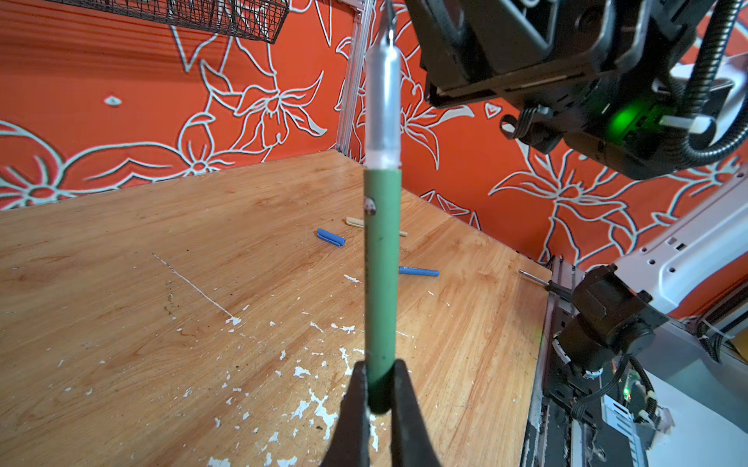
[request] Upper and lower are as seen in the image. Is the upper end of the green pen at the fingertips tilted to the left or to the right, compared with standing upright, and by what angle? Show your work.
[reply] Ends: upper (388, 0); lower (377, 413)
Axis, lower to upper (right, down, forward): (0.02, -0.99, -0.16)
Up: (0.22, -0.80, -0.56)
Result: 16° left
